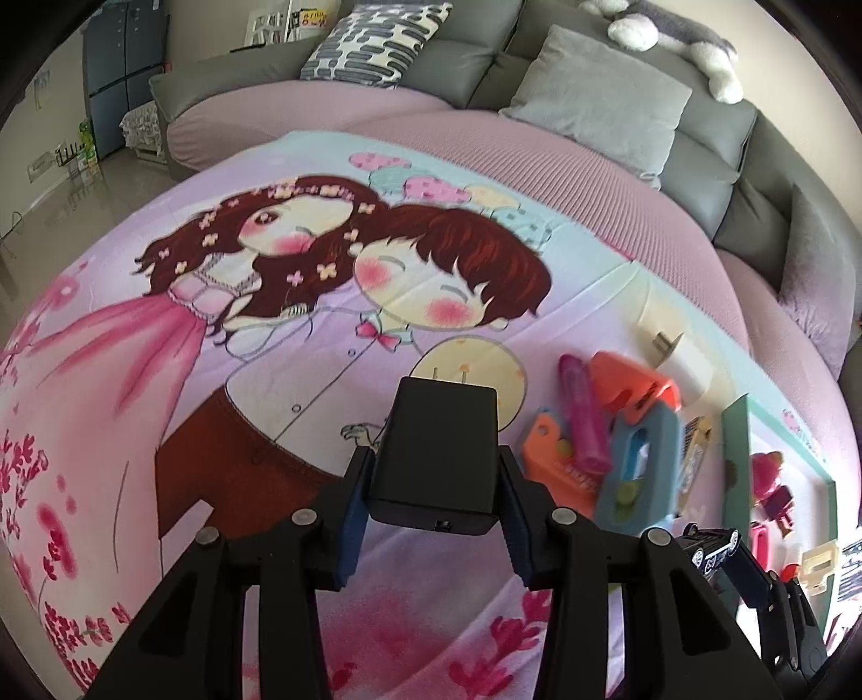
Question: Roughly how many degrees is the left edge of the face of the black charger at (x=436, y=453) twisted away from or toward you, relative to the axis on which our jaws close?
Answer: Toward by 3°.

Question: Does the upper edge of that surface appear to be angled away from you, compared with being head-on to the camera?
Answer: Yep.

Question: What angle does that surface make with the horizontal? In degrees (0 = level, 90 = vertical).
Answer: 12°.

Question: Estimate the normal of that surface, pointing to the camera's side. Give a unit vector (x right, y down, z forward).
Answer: [0.08, -0.72, -0.69]

